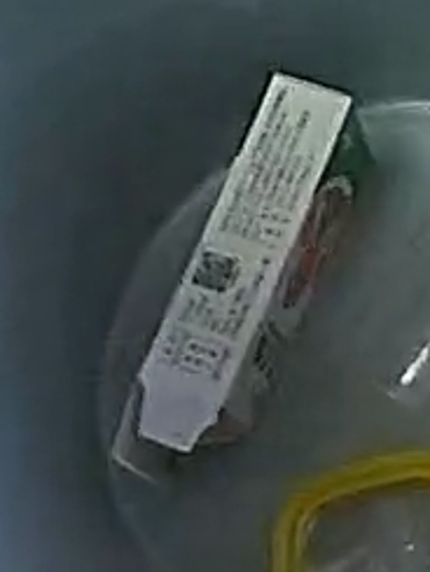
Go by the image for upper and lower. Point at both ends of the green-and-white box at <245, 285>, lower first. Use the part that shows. <151, 478> and <336, 89>
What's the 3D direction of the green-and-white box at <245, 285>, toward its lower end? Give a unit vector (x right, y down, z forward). (-0.42, 0.91, -0.06)
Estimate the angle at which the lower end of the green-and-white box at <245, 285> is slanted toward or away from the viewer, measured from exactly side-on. toward the viewer by 4°
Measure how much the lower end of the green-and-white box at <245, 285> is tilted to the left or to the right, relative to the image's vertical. to the left by 25°
